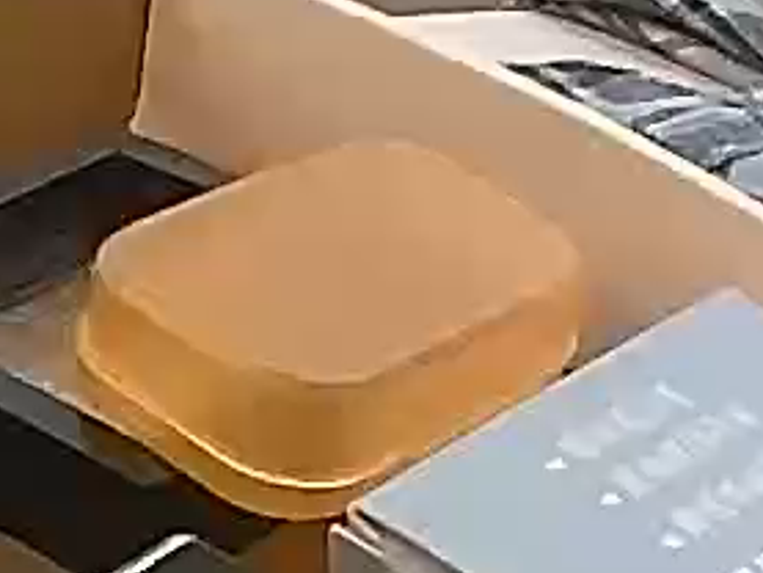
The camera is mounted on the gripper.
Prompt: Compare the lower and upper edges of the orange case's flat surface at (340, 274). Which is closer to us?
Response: lower

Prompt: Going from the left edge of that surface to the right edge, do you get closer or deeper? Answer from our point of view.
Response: deeper

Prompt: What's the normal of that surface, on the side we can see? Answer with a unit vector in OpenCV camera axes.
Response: (0.23, -0.79, -0.57)

